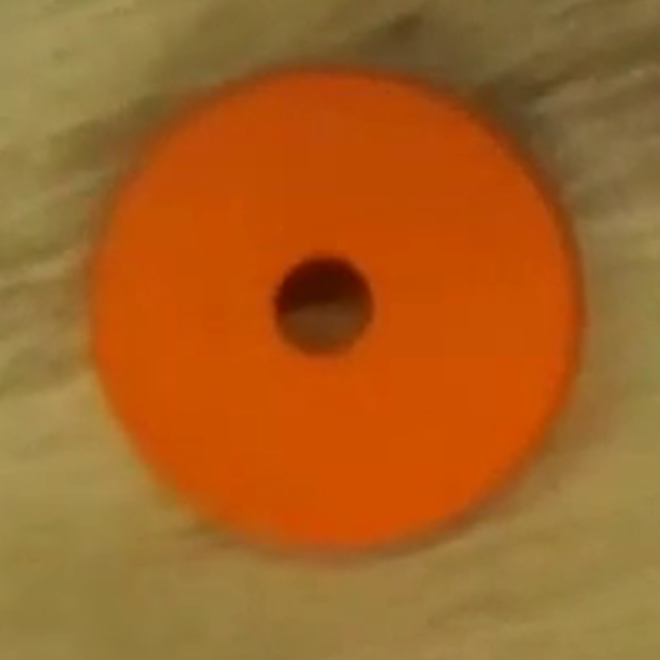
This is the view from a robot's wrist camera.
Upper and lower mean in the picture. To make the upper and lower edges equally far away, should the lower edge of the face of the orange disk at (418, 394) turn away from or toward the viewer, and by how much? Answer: turn it 8 degrees toward the viewer
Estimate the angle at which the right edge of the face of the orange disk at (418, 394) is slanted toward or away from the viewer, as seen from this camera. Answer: 2 degrees away
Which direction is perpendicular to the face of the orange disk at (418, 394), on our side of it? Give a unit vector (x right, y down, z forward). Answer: (0.00, 0.12, -0.99)
